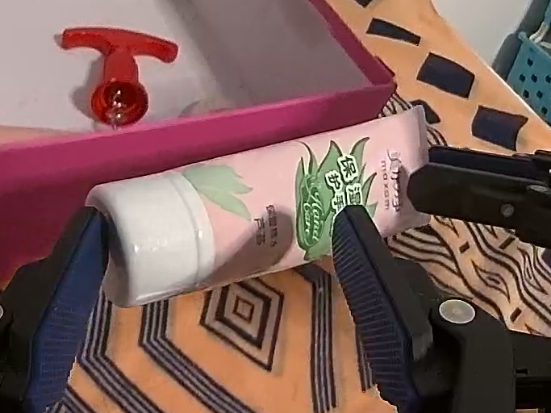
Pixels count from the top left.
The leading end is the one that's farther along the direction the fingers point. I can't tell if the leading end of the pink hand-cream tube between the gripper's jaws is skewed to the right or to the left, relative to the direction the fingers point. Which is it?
To the right.

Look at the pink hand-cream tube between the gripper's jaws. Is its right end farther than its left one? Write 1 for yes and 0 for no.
1

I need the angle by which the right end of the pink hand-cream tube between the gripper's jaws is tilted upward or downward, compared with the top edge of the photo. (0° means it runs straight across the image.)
20 deg upward.

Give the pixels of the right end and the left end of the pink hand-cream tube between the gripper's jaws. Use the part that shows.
(434, 140) and (95, 264)

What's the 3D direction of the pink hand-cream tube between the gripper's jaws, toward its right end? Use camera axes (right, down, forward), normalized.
(0.78, -0.29, 0.56)

